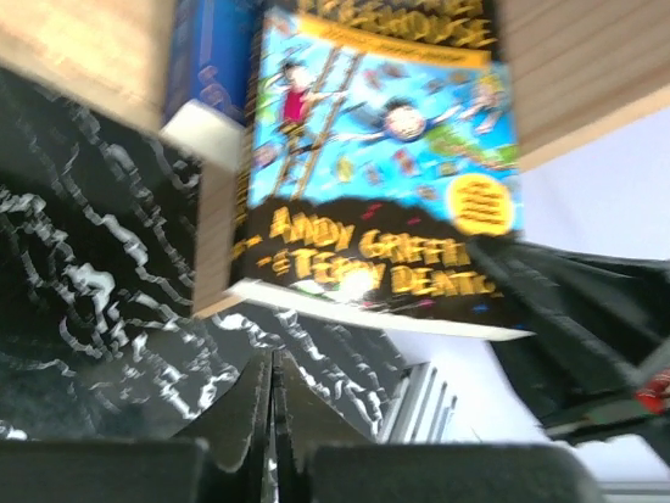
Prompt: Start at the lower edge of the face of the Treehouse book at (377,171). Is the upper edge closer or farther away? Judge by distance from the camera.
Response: Farther away

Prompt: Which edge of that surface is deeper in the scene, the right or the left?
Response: The right edge

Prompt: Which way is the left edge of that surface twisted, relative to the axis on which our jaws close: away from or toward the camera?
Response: Toward the camera

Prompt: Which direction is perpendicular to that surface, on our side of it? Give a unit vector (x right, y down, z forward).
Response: [0.43, -0.35, -0.83]

